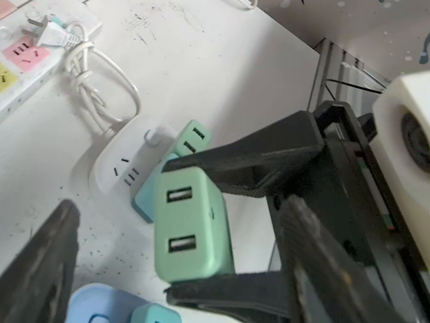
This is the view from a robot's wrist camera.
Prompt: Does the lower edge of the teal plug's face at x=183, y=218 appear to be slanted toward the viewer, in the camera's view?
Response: yes

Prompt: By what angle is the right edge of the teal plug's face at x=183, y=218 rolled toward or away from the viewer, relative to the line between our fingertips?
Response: toward by 17°

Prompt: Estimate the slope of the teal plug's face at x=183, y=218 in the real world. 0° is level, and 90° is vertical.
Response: 40°

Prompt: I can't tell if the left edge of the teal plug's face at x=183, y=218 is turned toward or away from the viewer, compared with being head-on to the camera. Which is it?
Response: away

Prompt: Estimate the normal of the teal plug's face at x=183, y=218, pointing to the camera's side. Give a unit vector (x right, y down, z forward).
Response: [-0.20, -0.34, -0.92]

